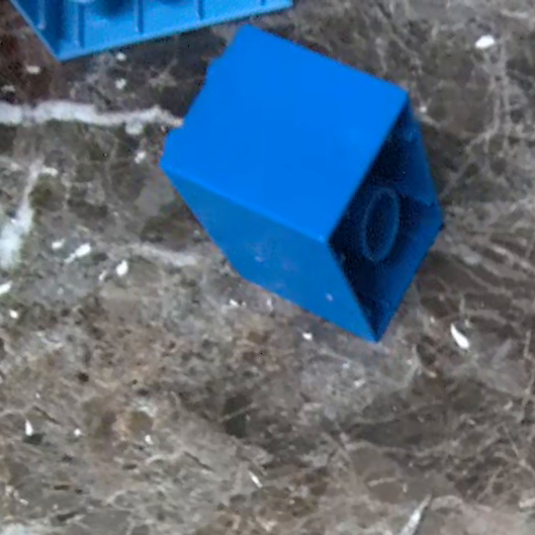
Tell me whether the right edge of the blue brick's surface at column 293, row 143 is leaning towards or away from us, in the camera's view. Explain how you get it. Normal (right, down, forward): [-0.38, -0.54, -0.75]
Result: towards us
